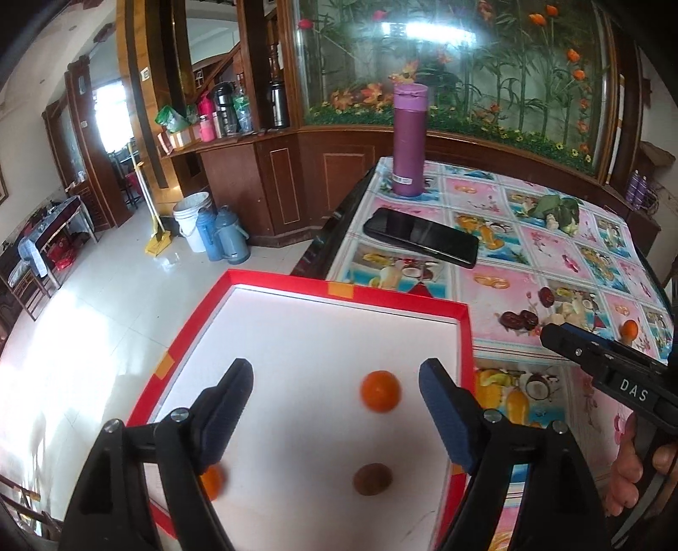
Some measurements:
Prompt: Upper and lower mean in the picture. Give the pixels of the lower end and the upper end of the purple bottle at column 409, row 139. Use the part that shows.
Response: column 407, row 196 and column 409, row 83

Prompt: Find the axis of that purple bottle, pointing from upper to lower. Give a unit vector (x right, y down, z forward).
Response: [0.08, 0.72, 0.69]

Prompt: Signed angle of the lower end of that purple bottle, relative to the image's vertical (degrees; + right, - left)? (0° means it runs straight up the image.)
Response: -1

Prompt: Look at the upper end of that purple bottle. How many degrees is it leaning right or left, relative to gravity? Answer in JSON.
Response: {"direction": "left", "degrees": 1}

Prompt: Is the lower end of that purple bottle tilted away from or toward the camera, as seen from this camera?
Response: away

